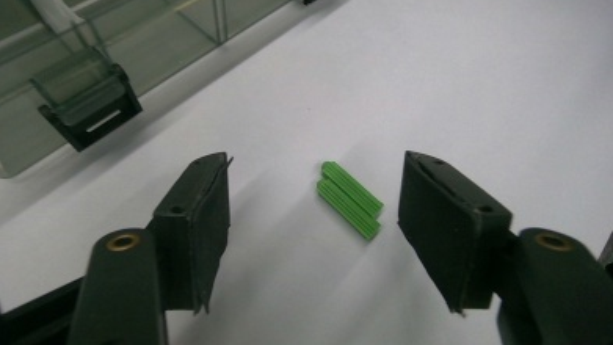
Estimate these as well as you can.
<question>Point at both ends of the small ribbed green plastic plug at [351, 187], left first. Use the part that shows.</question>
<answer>[324, 163] and [380, 213]</answer>
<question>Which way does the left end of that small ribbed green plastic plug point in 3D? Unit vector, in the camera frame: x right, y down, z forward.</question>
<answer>[-0.72, -0.65, 0.24]</answer>
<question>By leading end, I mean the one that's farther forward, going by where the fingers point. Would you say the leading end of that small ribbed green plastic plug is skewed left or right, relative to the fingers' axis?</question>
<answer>Left.</answer>
